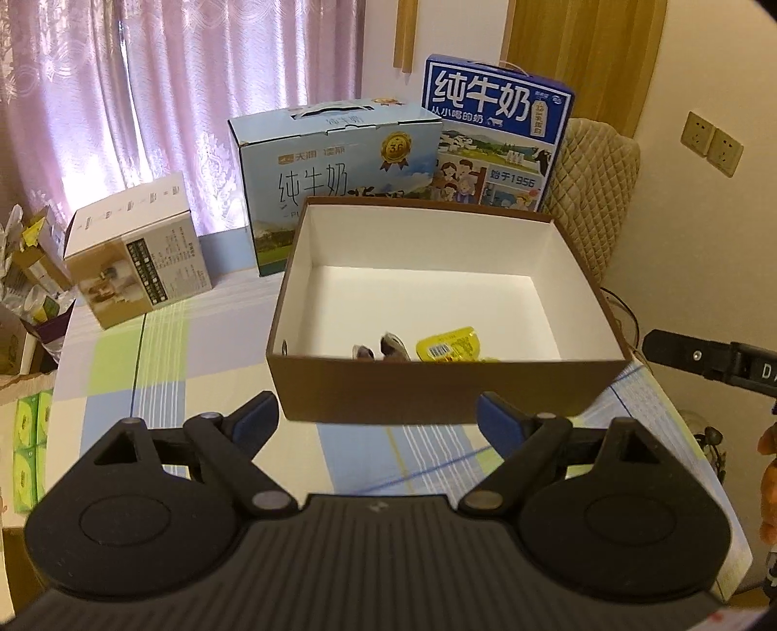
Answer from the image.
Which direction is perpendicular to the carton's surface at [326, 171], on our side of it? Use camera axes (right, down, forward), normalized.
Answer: x=0.47, y=0.69, z=-0.56
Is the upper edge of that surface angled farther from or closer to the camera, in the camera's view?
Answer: Closer to the camera.
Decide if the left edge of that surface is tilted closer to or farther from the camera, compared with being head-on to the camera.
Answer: Closer to the camera.
